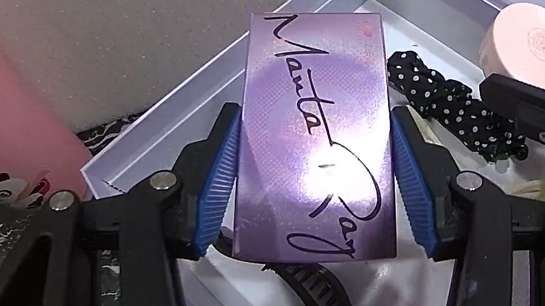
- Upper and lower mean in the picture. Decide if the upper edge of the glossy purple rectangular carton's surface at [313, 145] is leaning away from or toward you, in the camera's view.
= Away
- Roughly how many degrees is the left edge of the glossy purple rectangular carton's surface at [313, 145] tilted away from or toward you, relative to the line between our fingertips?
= Toward by 1 deg
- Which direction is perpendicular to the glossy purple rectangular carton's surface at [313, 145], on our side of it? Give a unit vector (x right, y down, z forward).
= x=-0.08, y=-0.18, z=-0.98
